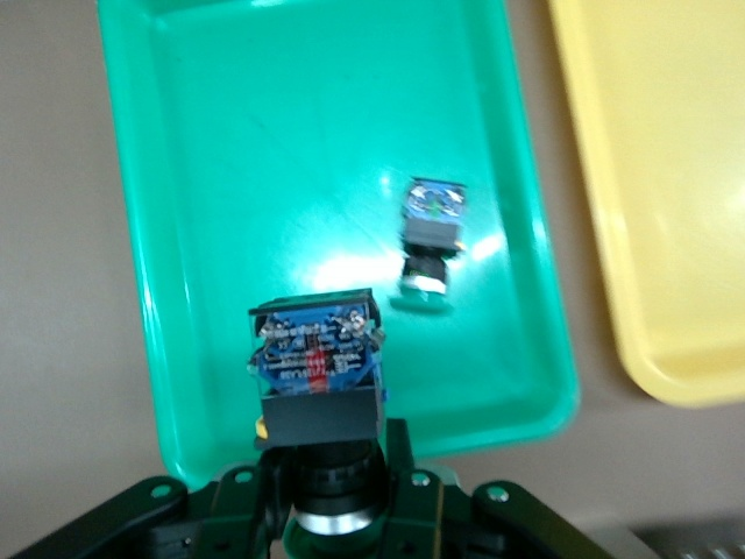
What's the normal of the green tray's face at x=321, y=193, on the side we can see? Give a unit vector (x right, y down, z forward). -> [-0.04, -0.06, -1.00]
